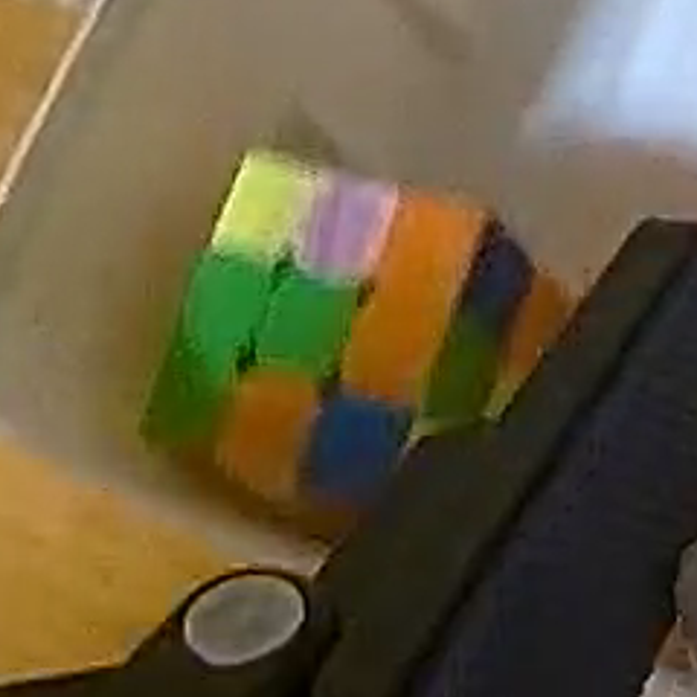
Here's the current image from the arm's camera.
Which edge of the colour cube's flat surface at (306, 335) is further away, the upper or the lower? Upper
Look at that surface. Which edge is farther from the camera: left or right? Left
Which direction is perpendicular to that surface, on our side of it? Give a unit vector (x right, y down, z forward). x=-0.50, y=-0.39, z=-0.78
